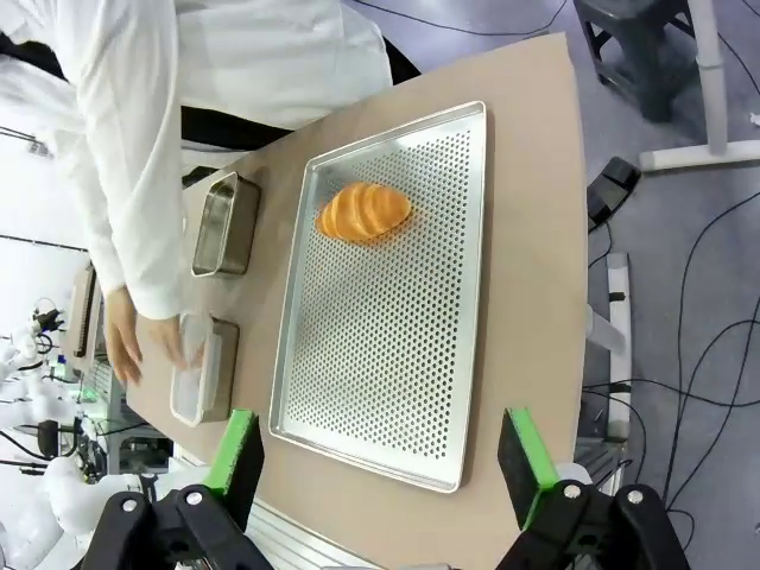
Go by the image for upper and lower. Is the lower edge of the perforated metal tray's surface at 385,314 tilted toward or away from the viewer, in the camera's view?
Toward the viewer.
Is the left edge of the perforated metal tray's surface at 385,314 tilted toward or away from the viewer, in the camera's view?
Away from the viewer.
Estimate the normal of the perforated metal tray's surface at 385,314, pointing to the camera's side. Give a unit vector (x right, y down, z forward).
[-0.66, -0.21, -0.72]
